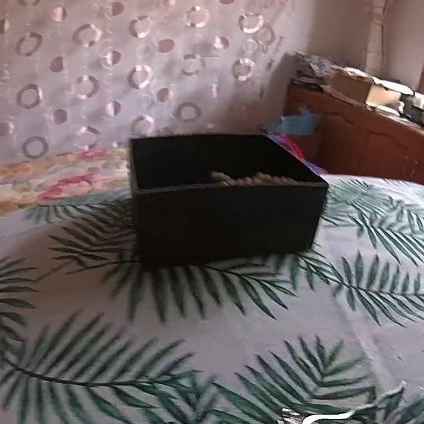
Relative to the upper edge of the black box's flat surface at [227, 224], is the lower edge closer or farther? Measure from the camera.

farther

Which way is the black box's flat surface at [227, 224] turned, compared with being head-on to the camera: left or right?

right

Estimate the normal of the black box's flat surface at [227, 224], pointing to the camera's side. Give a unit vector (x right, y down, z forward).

(0.25, 0.48, -0.84)

